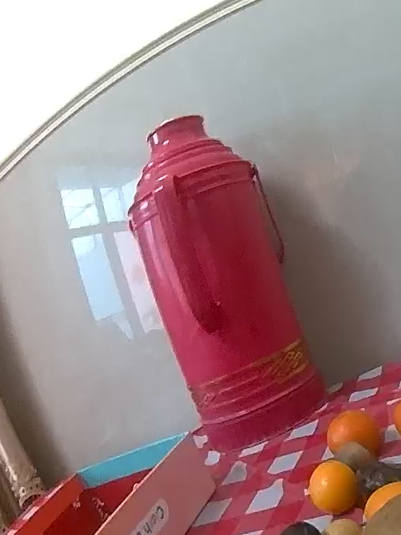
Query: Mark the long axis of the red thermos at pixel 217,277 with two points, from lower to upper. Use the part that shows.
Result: 271,436 and 181,115
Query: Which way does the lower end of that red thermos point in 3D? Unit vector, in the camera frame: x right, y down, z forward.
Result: x=0.31, y=0.95, z=-0.05
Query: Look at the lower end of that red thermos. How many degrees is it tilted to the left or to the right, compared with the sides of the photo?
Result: 16° to the right
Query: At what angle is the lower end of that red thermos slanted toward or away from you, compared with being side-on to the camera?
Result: 1° toward me
